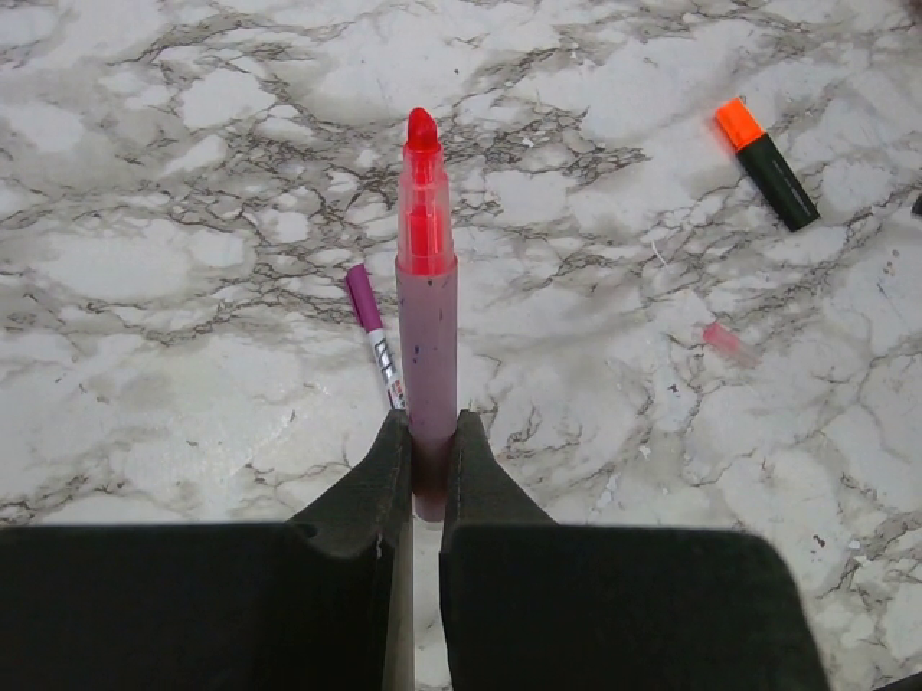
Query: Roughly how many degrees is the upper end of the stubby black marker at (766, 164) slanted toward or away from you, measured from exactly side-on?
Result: away by 3 deg
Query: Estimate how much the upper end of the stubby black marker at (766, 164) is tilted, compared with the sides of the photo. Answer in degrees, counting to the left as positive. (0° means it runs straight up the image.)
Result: 34
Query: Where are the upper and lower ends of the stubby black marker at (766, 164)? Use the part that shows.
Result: (725, 104) and (806, 225)
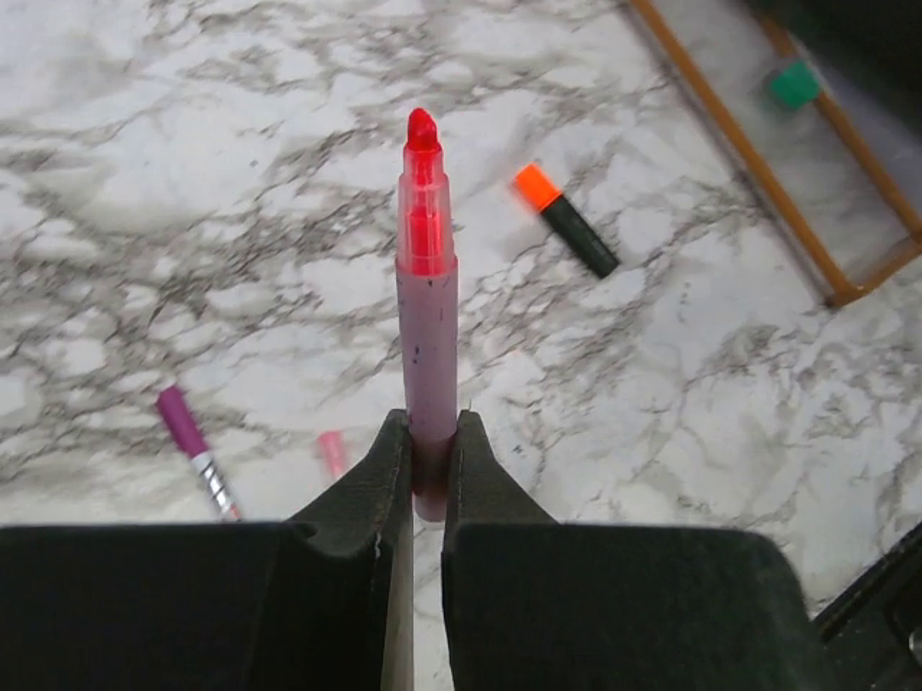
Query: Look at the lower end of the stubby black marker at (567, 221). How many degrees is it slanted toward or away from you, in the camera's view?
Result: toward by 2 deg
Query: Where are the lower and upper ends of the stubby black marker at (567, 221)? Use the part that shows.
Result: (610, 272) and (522, 170)
